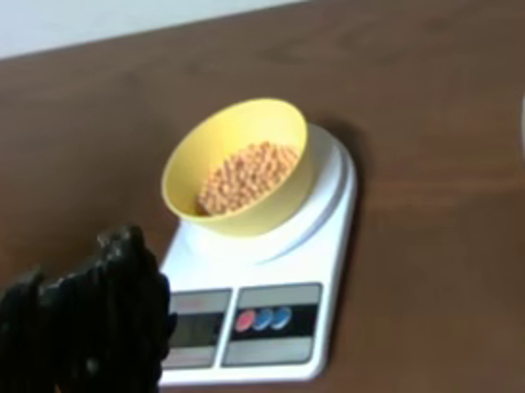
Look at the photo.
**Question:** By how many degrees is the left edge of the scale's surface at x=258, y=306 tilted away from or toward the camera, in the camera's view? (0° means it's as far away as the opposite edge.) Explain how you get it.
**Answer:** Normal (right, down, forward): (-0.44, -0.53, -0.73)
Result: 29 degrees away

